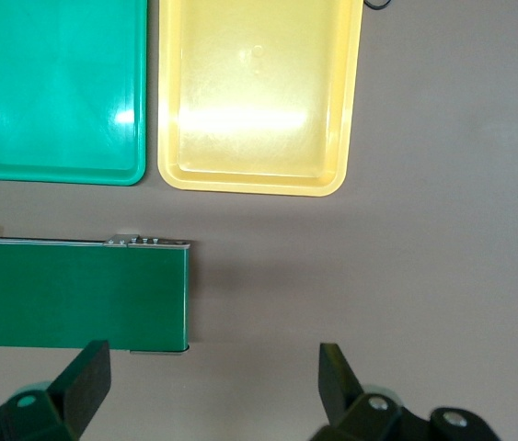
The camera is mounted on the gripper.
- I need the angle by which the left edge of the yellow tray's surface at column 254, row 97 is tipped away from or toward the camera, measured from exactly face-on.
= Toward by 3°.
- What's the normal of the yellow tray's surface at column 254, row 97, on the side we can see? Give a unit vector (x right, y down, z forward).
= [0.06, 0.18, -0.98]
